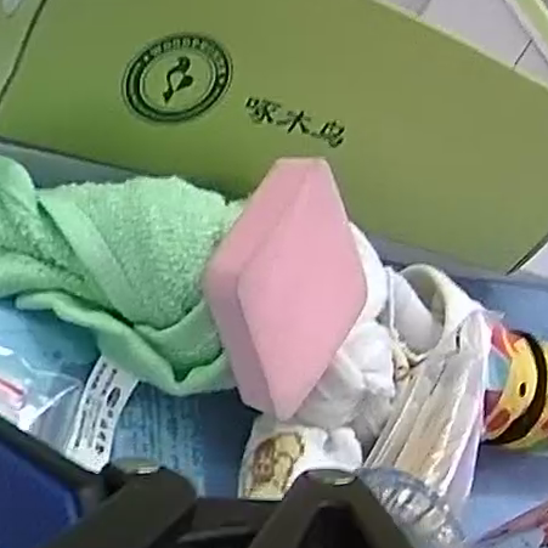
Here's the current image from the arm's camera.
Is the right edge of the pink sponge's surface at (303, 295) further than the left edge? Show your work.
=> Normal (right, down, forward): (0.61, 0.09, -0.78)
Result: Yep.
